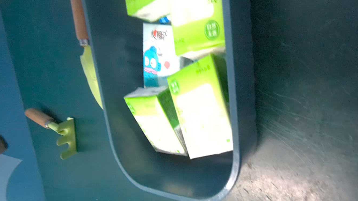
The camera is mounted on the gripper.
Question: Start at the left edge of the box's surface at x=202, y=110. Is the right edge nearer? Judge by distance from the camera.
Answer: Yes.

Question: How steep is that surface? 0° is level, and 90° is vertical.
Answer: 3 degrees.

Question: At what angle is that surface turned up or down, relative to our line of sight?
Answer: 8 degrees down.

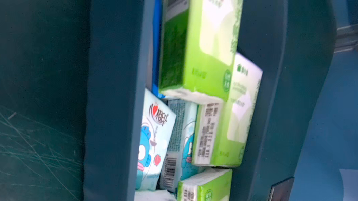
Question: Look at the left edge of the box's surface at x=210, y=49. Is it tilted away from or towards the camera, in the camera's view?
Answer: Towards.

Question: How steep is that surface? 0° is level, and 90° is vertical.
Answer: 5 degrees.

